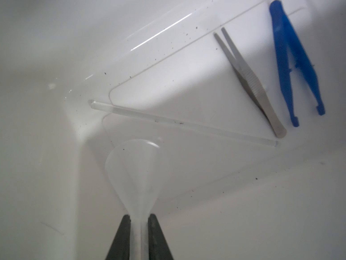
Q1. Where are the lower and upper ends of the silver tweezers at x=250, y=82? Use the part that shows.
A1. x=284, y=137 and x=217, y=30

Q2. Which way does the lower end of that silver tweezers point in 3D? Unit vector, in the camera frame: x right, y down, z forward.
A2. [0.60, 0.75, 0.27]

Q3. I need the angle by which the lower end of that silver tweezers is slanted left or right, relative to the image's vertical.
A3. right by 32°

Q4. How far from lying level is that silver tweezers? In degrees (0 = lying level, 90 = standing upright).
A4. 1°

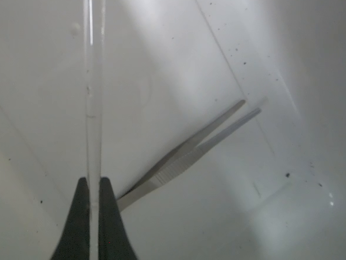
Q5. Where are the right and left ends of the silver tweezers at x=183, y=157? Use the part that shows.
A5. x=254, y=103 and x=117, y=206

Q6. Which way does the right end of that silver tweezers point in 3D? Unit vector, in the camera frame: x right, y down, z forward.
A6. [0.78, -0.62, -0.08]

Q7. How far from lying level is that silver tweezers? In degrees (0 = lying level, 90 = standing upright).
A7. 3°

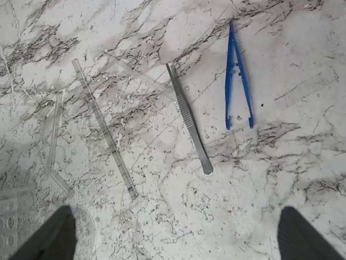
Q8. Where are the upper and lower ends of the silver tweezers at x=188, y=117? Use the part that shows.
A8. x=168, y=63 and x=209, y=174

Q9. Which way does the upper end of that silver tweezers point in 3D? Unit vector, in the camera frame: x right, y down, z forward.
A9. [-0.36, -0.93, 0.10]

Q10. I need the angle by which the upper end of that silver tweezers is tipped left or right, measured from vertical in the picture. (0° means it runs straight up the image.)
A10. left by 20°

